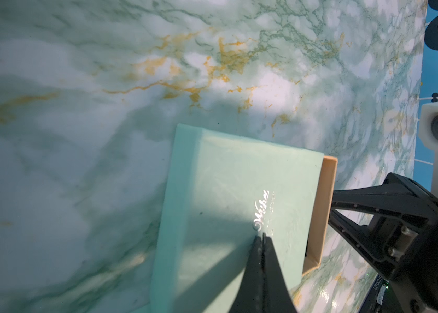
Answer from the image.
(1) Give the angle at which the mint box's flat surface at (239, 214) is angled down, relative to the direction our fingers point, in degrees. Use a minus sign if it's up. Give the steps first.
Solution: Normal (right, down, forward): x=0.42, y=0.18, z=-0.89
Fingers: x=0.18, y=-0.48, z=0.86
Result: -16
